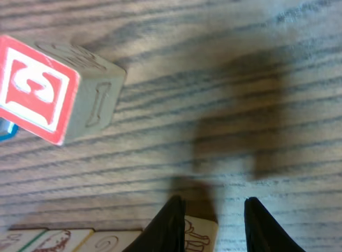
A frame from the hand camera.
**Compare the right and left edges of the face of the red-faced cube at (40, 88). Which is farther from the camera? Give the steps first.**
Normal (right, down, forward): (-0.30, 0.25, -0.92)
Result: The left edge

